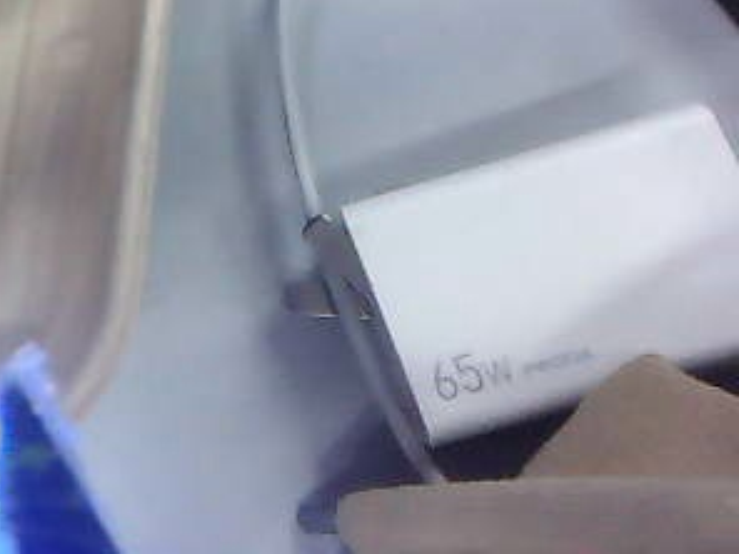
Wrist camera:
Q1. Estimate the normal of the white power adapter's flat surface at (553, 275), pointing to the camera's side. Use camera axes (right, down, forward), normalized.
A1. (0.06, -0.10, -0.99)

